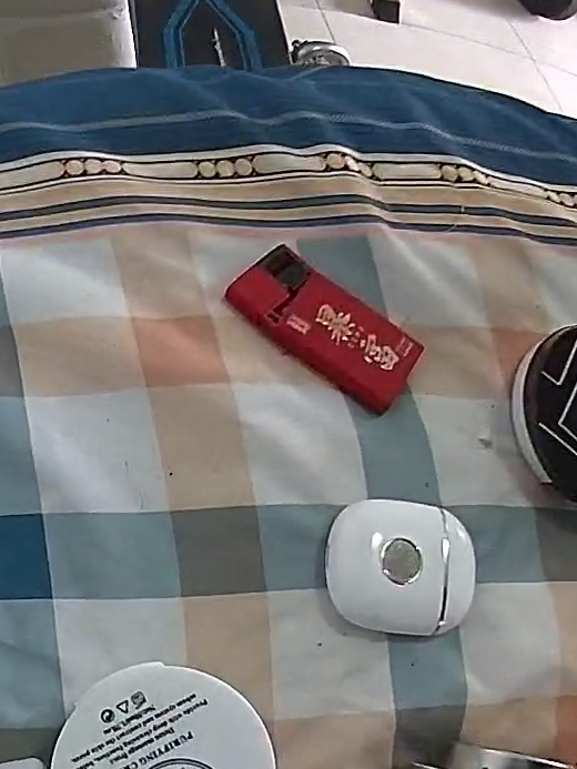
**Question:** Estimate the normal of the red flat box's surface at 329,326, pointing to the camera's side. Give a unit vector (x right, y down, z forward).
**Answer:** [0.21, -0.35, -0.91]

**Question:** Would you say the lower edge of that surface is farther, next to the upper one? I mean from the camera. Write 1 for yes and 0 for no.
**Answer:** 0

